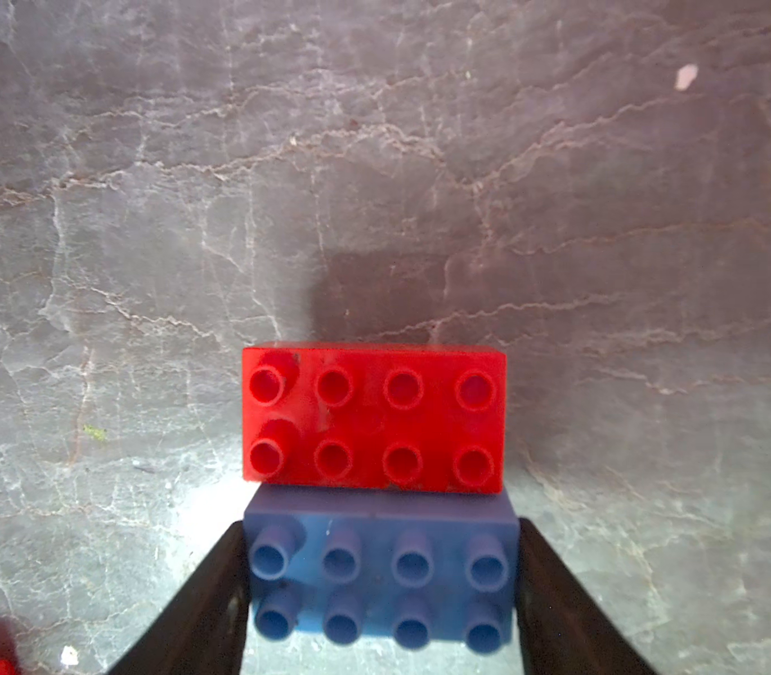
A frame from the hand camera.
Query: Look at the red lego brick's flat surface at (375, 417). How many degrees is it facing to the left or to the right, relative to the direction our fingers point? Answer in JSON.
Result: {"direction": "left", "degrees": 4}
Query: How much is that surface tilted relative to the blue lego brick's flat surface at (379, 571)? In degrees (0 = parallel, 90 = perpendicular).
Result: 1 degree
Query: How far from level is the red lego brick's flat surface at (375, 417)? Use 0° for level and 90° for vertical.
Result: 1 degree
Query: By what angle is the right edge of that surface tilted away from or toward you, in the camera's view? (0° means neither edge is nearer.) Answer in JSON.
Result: {"direction": "toward", "degrees": 6}
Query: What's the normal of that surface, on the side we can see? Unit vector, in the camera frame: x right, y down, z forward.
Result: (-0.07, 0.06, -1.00)
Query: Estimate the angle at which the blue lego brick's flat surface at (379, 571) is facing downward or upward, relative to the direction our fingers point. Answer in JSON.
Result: {"direction": "up", "degrees": 23}
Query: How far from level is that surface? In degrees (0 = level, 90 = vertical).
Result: 0 degrees
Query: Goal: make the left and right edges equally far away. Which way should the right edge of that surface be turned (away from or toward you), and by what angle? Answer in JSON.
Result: {"turn": "away", "degrees": 6}
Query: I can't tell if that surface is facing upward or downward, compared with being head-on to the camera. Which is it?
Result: down
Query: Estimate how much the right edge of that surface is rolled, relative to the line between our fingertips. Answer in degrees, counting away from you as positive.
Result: -4
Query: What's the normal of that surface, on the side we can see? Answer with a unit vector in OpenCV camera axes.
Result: (-0.07, 0.08, -0.99)
